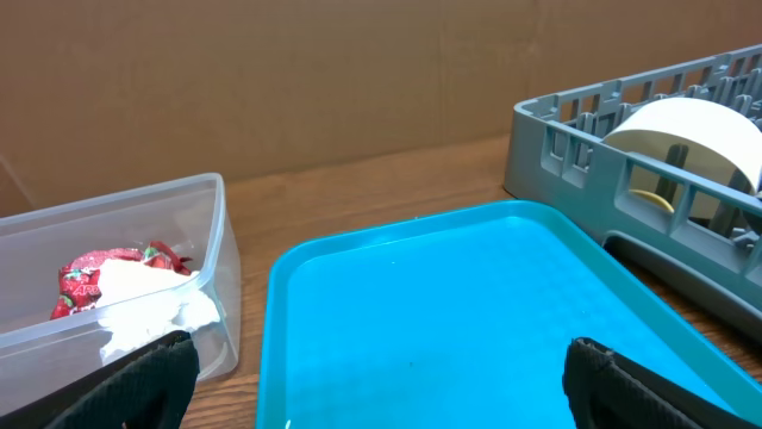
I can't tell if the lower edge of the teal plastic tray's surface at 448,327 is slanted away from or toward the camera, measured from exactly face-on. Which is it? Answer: Toward
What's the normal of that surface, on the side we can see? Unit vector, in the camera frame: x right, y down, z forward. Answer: [-0.13, -0.84, -0.52]
